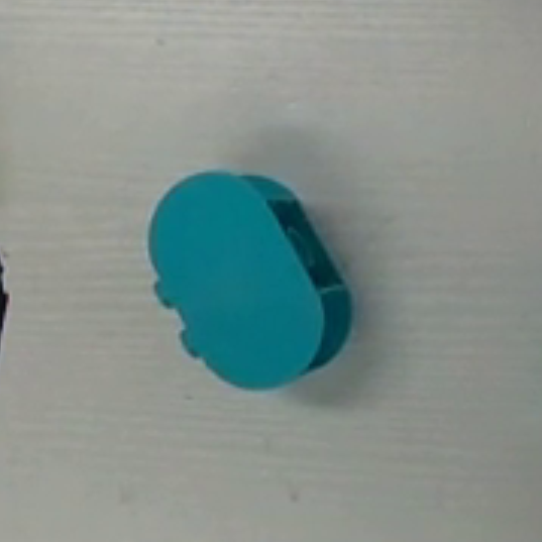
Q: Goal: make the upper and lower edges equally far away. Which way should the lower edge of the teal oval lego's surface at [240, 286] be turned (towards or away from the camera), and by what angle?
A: turn it 4° towards the camera
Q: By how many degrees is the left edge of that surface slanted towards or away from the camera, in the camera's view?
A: 20° away from the camera
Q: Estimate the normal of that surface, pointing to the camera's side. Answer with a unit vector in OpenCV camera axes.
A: [-0.31, 0.06, -0.95]
